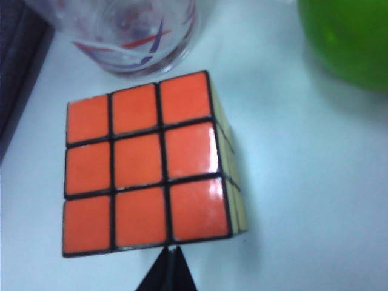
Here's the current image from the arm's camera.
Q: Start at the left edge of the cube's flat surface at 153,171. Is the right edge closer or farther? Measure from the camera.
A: closer
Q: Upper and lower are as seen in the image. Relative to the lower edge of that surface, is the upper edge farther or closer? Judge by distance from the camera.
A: farther
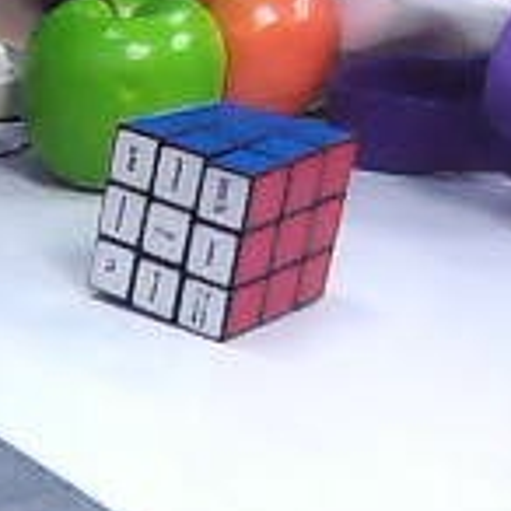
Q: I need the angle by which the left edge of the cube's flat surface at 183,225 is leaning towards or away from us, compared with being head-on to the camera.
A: away by 38 degrees
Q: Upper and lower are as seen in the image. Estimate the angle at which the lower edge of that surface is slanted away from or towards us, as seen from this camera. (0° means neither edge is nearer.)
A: away by 12 degrees
